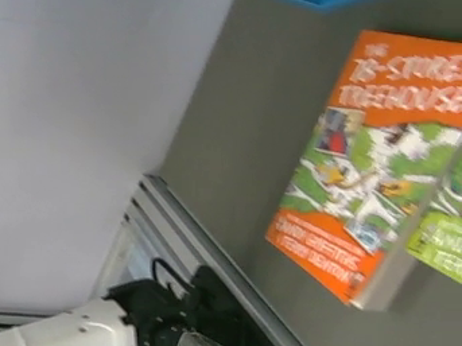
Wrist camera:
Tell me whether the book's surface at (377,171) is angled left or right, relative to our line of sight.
left
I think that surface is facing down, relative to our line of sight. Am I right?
no
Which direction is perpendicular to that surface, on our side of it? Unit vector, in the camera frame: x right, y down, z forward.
[-0.79, -0.19, -0.59]
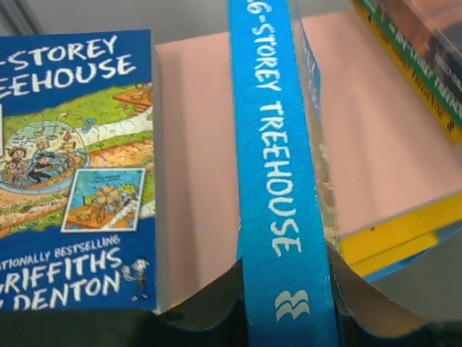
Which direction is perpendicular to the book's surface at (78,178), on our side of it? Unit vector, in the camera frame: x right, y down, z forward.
[-0.07, -0.52, -0.85]
